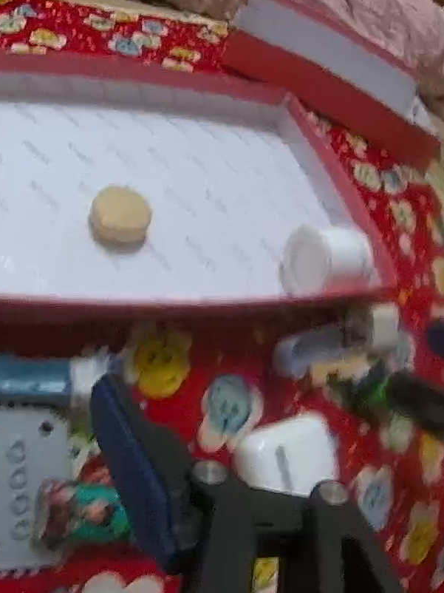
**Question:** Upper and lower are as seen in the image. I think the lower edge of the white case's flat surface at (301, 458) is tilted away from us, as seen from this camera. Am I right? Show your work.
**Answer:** Normal (right, down, forward): (0.50, -0.53, -0.68)
Result: no

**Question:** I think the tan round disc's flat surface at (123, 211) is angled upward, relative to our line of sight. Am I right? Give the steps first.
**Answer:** Normal (right, down, forward): (0.48, -0.49, -0.73)
Result: yes

